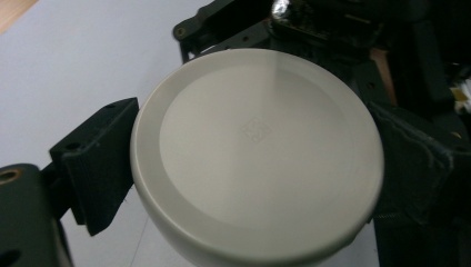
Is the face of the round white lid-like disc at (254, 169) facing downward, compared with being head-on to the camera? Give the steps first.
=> Normal (right, down, forward): [0.02, -0.50, -0.87]
Result: no
